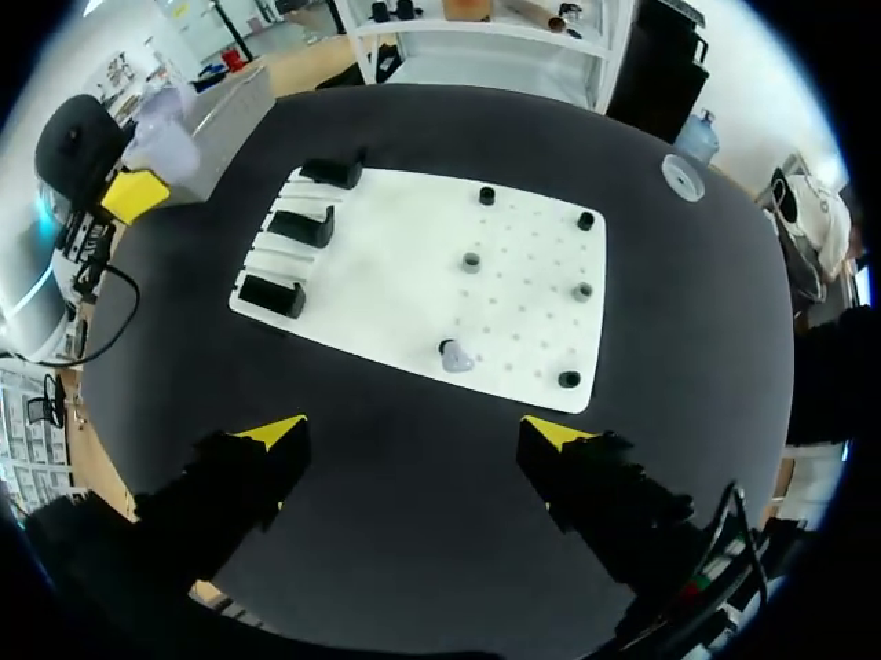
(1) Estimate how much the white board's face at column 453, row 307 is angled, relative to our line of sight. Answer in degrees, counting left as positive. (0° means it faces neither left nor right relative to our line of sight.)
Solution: 2
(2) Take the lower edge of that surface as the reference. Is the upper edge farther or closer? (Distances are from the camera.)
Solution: farther
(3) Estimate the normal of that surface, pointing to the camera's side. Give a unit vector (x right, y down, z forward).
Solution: (-0.07, -0.22, -0.97)
